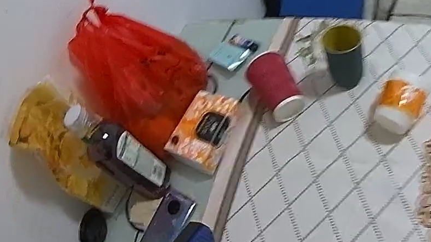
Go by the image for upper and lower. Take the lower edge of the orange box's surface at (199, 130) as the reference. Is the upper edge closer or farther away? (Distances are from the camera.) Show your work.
Normal (right, down, forward): [-0.41, -0.50, -0.76]
Result: Farther away.
